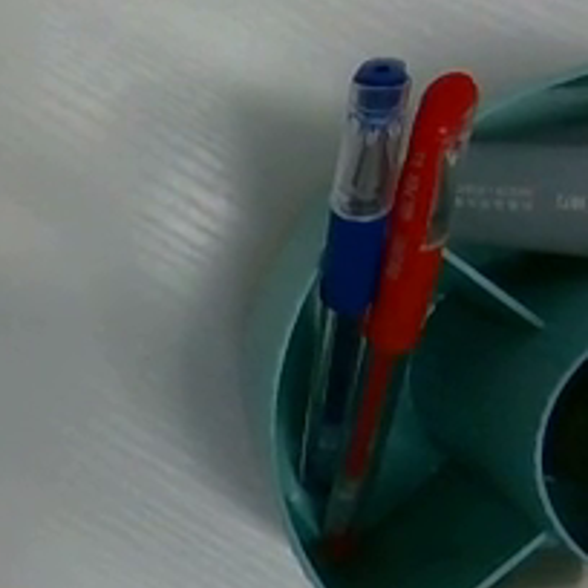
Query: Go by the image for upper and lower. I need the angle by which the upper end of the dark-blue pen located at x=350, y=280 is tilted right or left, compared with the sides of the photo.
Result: 9° right
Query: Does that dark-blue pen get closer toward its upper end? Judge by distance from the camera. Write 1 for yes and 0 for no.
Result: 1
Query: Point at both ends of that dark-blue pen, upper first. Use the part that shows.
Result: x=386, y=58 and x=315, y=491
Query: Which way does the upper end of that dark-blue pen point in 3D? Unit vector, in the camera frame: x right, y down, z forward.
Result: (0.06, -0.68, -0.73)
